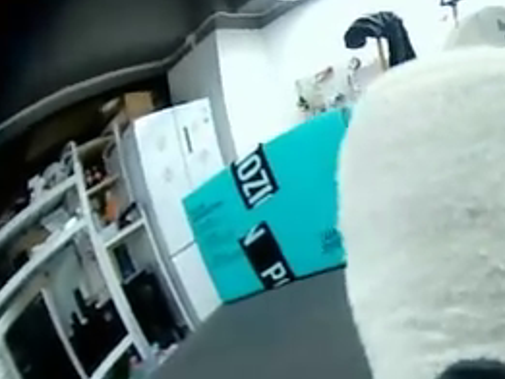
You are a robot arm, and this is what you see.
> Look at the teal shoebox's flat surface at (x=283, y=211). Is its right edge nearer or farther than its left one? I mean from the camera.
nearer
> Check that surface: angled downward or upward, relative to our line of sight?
down
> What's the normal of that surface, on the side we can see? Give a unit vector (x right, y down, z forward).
[-0.64, 0.27, -0.72]
